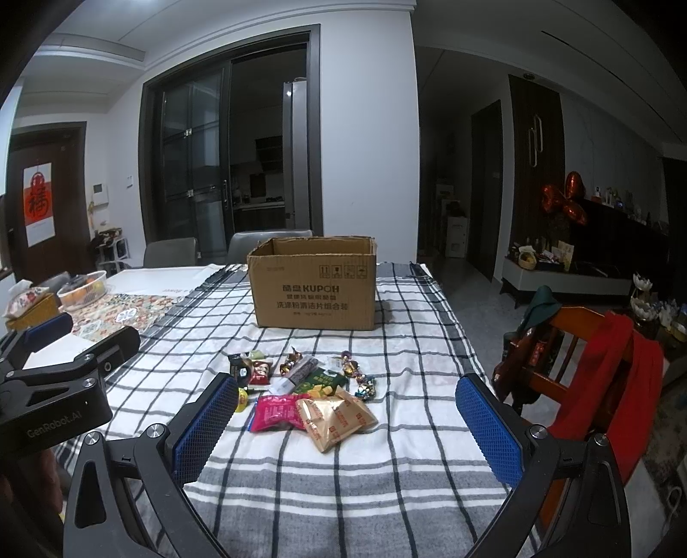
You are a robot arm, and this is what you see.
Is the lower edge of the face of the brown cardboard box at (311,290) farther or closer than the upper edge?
Farther
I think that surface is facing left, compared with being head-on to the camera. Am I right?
Yes
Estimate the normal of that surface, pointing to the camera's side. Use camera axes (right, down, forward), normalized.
(-0.08, 0.38, -0.92)
